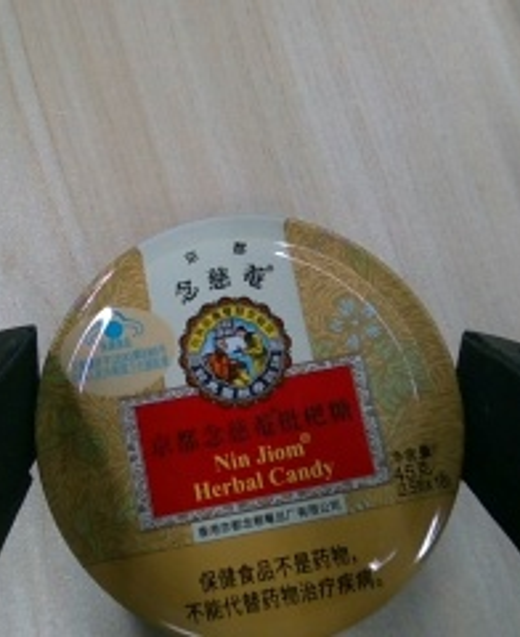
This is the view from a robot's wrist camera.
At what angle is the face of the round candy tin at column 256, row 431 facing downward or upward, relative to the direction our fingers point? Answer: 24 degrees upward
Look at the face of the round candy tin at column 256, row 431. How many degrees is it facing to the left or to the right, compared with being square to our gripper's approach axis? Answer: 1 degree to the left
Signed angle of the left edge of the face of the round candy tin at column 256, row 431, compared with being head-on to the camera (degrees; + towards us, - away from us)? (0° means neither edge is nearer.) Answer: 6
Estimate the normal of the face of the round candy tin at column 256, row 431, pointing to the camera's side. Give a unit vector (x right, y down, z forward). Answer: [0.12, -0.10, -0.99]
